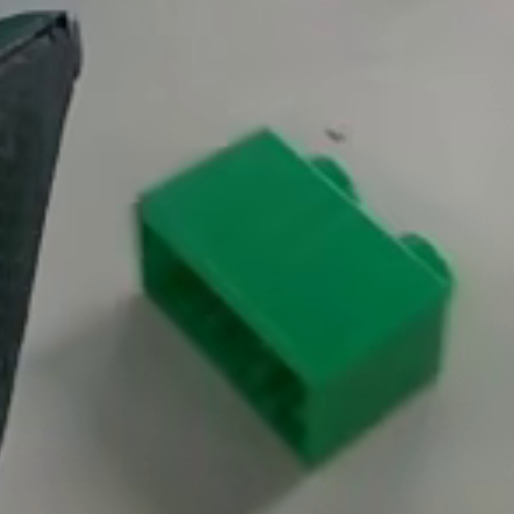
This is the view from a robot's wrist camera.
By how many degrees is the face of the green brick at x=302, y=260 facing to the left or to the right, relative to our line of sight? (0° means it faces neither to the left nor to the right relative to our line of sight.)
Left by 2 degrees.
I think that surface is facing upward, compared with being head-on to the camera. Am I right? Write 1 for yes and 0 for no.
1
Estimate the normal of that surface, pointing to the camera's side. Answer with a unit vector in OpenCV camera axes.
x=-0.04, y=-0.62, z=-0.78
